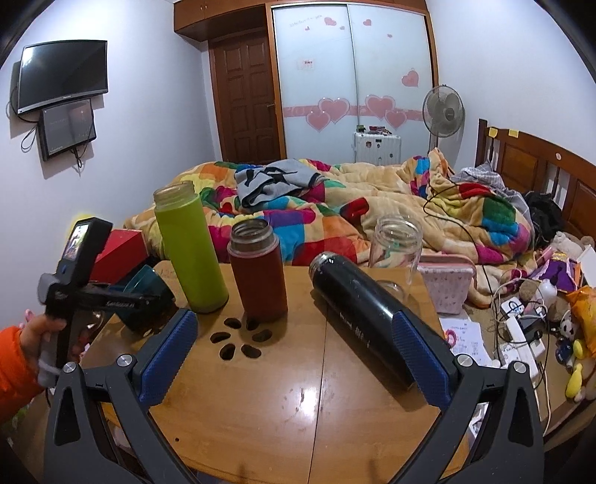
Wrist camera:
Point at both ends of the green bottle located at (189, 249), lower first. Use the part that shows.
(210, 313) and (173, 184)
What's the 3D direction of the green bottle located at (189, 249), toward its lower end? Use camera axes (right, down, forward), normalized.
(0.05, 0.89, 0.46)
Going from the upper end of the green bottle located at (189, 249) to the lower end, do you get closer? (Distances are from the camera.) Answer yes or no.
No.
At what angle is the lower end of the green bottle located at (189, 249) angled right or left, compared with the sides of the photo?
Right by 16 degrees.
